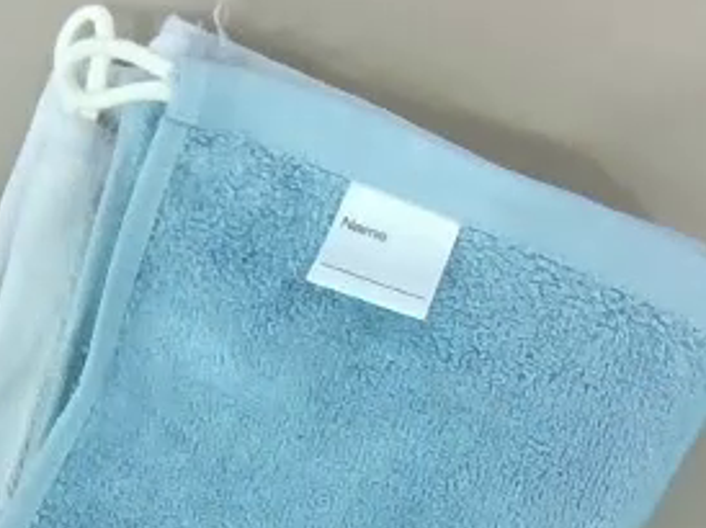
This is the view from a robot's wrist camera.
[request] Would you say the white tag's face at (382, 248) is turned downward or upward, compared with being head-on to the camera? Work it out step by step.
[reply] Normal (right, down, forward): (-0.01, -0.13, -0.99)
Result: Up.
